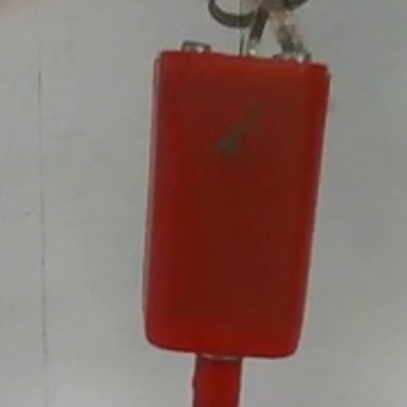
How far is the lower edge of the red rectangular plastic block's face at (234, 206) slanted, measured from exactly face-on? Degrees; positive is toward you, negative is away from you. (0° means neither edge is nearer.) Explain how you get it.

Normal (right, down, forward): [0.03, 0.12, -0.99]
Result: -7

